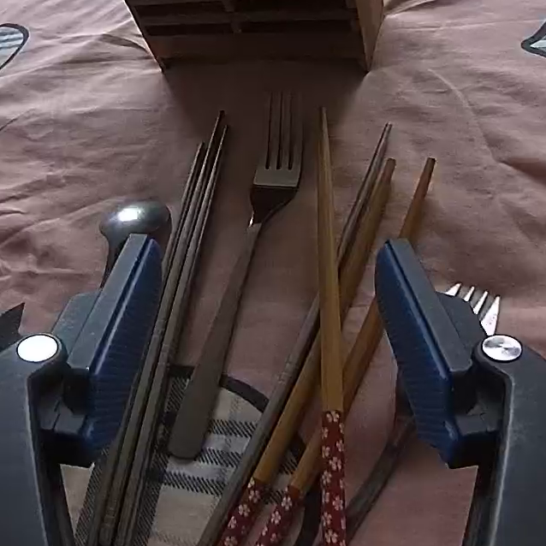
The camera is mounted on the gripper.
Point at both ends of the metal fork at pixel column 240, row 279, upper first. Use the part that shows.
column 302, row 97 and column 175, row 457
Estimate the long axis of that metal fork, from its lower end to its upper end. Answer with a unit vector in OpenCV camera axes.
x=0.27, y=-0.88, z=0.39
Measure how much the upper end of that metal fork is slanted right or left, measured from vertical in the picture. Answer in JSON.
{"direction": "right", "degrees": 19}
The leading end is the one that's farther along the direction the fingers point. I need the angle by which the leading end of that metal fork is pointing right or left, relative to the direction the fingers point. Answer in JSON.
{"direction": "right", "degrees": 19}
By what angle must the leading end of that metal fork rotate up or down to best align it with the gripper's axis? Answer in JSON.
{"turn": "down", "degrees": 34}
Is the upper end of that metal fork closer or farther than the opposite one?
farther
